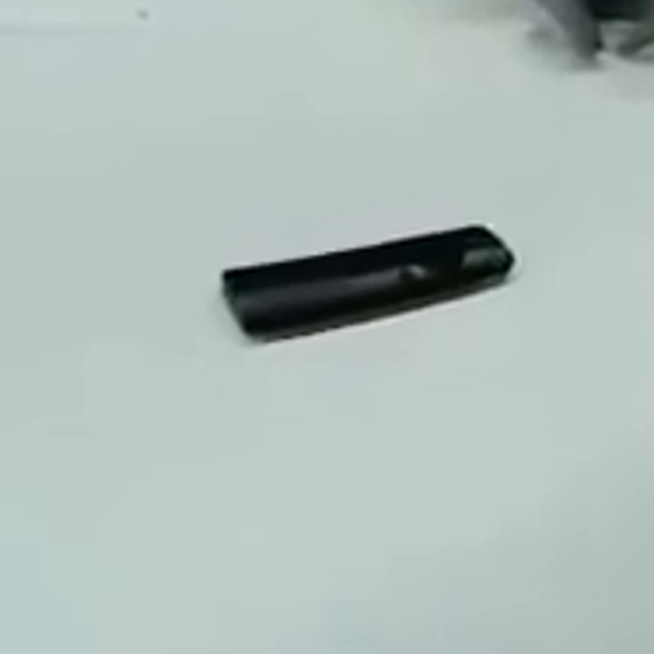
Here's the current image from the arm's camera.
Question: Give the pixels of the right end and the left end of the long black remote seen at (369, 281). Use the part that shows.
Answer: (510, 247) and (227, 308)

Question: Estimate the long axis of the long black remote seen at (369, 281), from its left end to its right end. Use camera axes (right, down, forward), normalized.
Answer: (0.90, -0.20, 0.40)

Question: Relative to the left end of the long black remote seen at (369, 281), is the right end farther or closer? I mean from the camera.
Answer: farther

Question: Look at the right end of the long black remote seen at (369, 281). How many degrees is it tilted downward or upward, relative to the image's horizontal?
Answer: 12 degrees up

